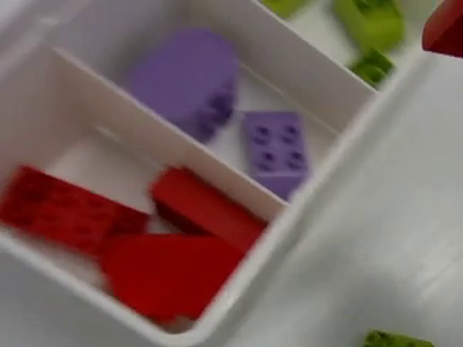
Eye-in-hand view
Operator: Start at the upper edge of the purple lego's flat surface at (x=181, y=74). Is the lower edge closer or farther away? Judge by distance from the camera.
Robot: Closer
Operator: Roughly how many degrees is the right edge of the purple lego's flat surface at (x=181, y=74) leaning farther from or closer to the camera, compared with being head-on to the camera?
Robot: Closer by 4 degrees
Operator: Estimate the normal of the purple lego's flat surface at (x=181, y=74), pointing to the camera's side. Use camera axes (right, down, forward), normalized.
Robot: x=-0.01, y=-0.45, z=-0.89
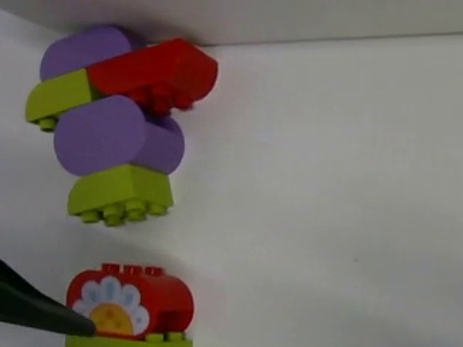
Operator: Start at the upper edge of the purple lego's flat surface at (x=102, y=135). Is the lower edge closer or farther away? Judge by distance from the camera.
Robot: Closer
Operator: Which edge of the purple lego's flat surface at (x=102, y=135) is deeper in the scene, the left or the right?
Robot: Left
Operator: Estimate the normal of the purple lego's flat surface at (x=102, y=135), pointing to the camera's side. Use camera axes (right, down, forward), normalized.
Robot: x=-0.56, y=-0.18, z=-0.81
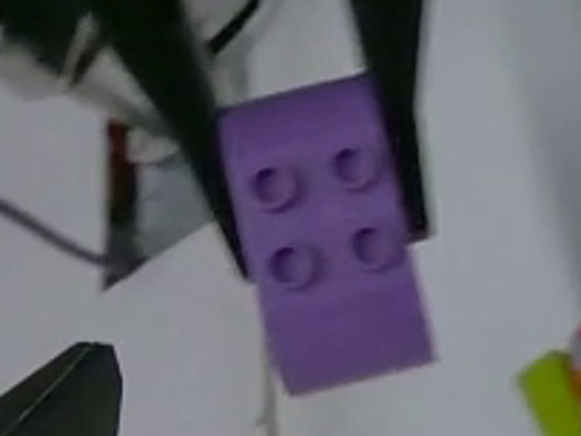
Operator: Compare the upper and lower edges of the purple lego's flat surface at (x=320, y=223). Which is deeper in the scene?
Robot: Upper
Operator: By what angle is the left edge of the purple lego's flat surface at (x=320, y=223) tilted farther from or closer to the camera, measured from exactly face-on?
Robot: Farther by 6 degrees
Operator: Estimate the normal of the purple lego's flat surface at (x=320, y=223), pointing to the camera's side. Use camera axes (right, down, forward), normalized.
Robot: x=-0.12, y=-0.19, z=-0.98
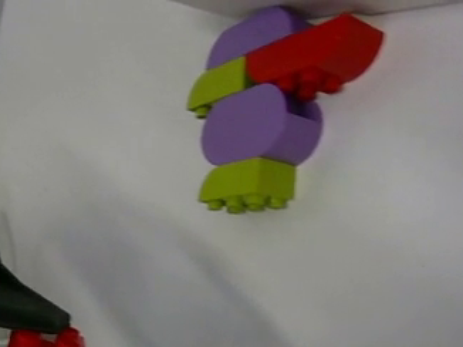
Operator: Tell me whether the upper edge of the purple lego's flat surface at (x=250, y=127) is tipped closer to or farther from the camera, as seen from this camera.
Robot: Farther
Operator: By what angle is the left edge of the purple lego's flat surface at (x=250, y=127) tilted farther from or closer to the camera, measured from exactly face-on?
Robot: Farther by 44 degrees
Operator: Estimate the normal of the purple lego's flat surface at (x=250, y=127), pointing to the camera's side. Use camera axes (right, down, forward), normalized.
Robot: x=-0.70, y=-0.17, z=-0.70
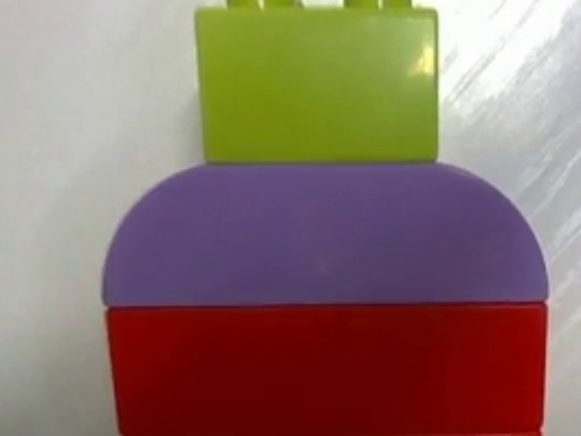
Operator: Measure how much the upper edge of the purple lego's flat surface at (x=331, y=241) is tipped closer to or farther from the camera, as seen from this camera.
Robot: Closer by 2 degrees
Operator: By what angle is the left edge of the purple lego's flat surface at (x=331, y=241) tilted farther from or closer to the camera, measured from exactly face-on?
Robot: Farther by 3 degrees
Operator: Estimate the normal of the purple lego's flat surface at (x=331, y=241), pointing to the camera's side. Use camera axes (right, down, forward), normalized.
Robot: x=-0.10, y=0.02, z=-1.00
